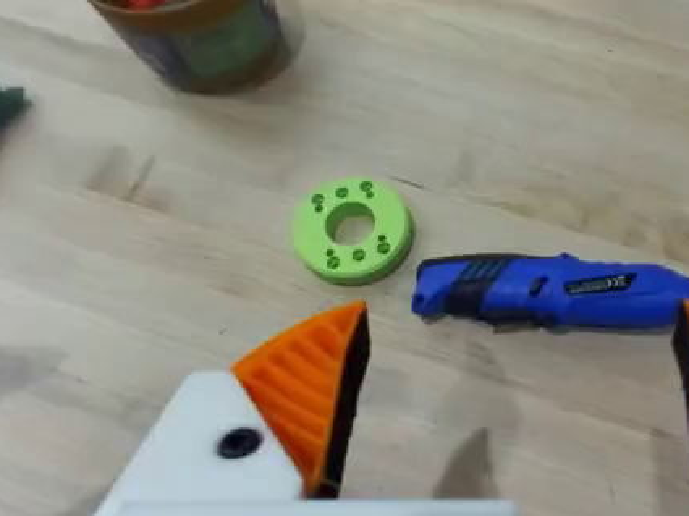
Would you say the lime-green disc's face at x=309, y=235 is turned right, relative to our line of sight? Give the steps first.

Normal (right, down, forward): (-0.23, -0.42, -0.88)
Result: nope

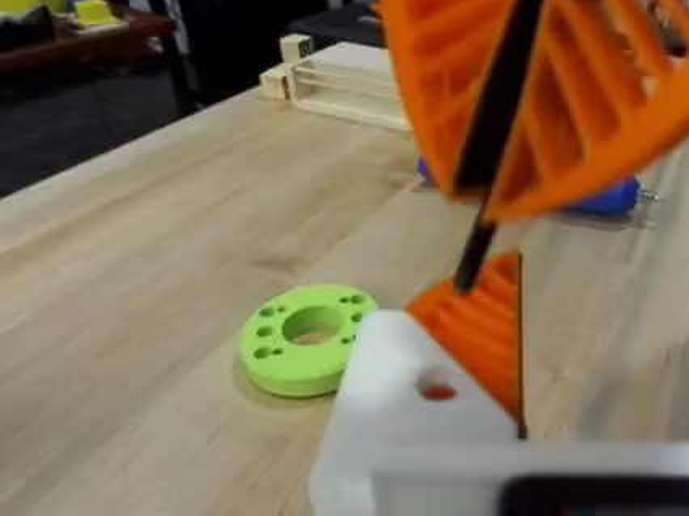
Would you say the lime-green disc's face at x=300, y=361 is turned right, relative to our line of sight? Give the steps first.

Normal (right, down, forward): (-0.13, -0.80, -0.58)
Result: nope

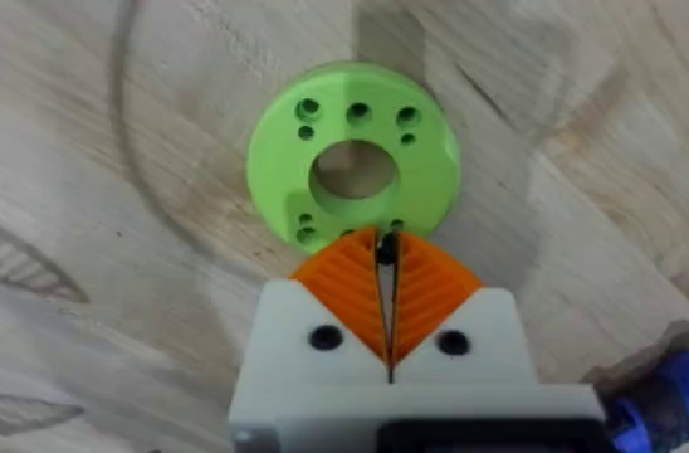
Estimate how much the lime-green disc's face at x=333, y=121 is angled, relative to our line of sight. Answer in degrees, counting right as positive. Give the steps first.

Normal (right, down, forward): (-0.03, 0.55, -0.84)
Result: -3

